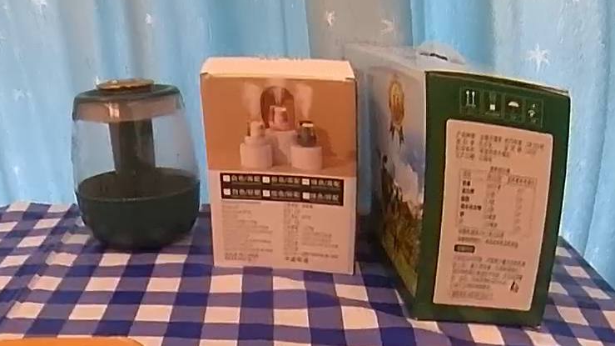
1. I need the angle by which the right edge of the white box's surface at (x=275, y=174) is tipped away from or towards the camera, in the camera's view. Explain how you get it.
Normal (right, down, forward): [-0.02, 0.25, -0.97]
Result: Towards by 4°.
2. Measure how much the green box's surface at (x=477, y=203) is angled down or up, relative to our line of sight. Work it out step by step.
Normal (right, down, forward): [0.11, 0.27, -0.96]
Result: Down by 19°.
